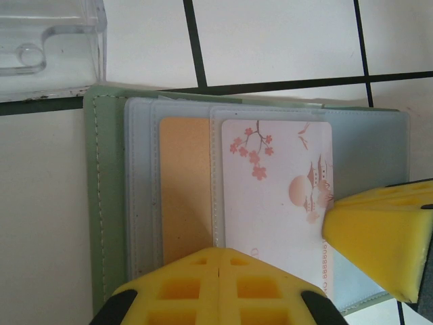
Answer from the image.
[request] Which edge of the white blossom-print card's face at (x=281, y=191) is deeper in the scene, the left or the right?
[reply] right
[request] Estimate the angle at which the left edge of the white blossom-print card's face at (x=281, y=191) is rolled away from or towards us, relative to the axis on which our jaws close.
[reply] towards by 27 degrees
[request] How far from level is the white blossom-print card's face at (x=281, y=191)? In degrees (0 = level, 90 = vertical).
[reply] 2 degrees
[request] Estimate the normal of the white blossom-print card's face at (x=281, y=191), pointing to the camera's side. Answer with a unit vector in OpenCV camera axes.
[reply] (0.45, -0.01, -0.89)
